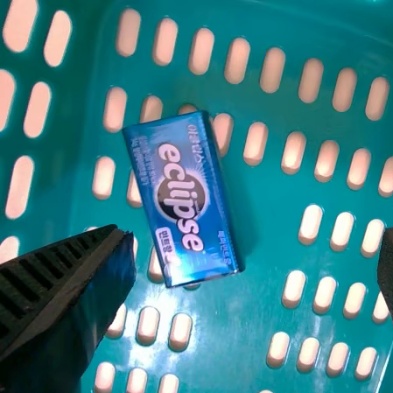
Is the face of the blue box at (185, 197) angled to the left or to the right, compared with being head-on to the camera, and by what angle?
11° to the left

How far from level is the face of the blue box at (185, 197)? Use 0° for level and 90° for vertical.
1°

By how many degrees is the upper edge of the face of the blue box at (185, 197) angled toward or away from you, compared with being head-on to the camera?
8° toward me

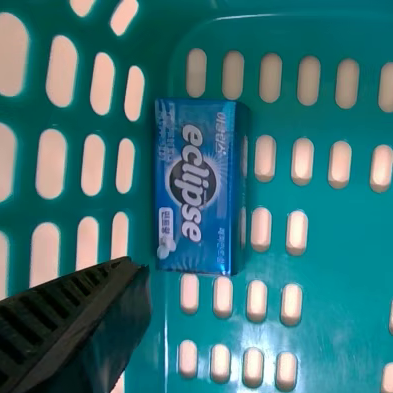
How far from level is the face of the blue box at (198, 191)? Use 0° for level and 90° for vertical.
2°

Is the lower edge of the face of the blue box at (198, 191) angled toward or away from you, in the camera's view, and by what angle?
3° away from me

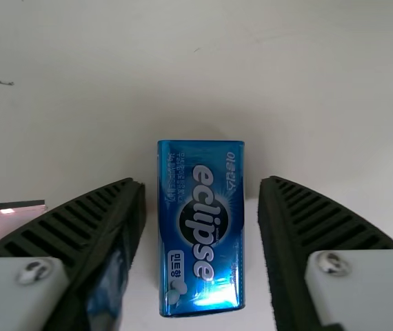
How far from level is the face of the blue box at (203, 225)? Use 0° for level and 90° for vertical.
2°

